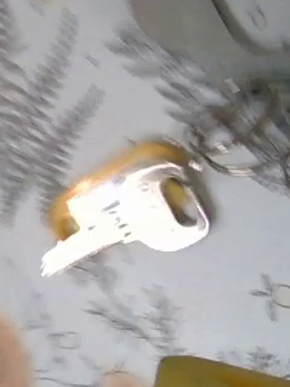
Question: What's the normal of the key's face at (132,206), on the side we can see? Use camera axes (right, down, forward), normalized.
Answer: x=-0.48, y=0.04, z=-0.87

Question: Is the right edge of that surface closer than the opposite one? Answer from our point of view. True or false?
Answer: True

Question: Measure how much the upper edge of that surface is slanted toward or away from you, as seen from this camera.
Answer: 4° toward

